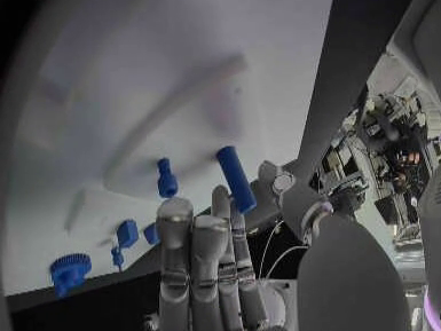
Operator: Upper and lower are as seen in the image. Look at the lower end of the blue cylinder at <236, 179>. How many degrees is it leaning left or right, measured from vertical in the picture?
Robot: Right by 21°.
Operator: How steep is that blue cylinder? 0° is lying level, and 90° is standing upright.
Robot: 87°.
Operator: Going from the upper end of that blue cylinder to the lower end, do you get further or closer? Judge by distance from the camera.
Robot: Closer.
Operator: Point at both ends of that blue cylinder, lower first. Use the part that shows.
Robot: <248, 210> and <224, 147>
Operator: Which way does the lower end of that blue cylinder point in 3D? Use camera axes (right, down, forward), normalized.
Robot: [0.36, 0.78, -0.50]
